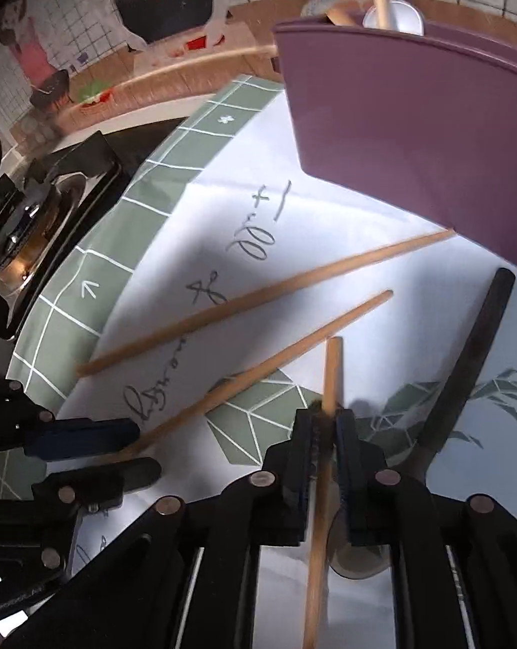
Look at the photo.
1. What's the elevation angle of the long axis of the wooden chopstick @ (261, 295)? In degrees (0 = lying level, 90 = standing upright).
1 deg
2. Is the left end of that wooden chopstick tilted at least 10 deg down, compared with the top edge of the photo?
yes
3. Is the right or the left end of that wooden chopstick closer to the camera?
right
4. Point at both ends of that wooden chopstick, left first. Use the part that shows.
(78, 375) and (454, 233)
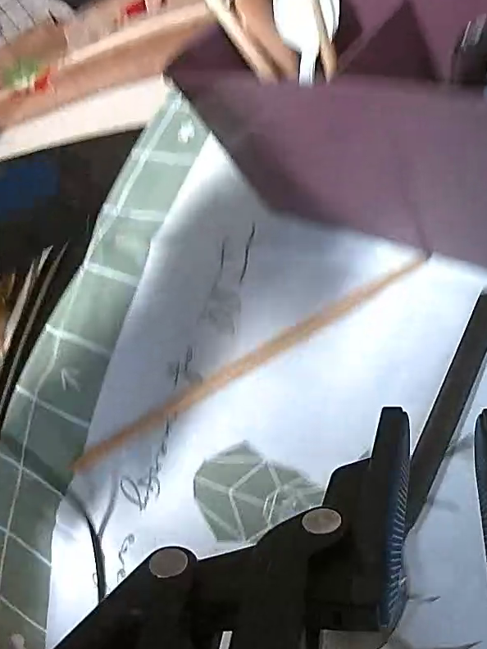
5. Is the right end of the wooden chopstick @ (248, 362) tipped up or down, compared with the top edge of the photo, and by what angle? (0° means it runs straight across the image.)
up by 31 deg
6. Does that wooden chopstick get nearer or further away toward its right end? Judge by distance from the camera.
nearer
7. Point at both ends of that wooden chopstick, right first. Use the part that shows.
(429, 258) and (72, 468)
